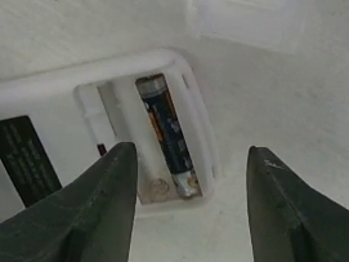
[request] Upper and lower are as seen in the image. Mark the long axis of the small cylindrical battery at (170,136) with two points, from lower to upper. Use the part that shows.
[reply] (191,197) and (149,75)
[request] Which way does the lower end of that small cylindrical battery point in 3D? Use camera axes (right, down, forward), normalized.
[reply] [0.29, 0.85, 0.44]
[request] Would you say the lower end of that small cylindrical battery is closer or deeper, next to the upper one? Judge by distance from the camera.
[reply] deeper
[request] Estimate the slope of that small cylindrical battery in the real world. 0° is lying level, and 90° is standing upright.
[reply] 3 deg
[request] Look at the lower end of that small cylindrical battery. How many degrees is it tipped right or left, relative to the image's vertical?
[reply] right by 19 deg
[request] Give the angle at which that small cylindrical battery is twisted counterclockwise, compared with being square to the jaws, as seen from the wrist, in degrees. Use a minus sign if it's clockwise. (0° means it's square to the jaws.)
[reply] 18
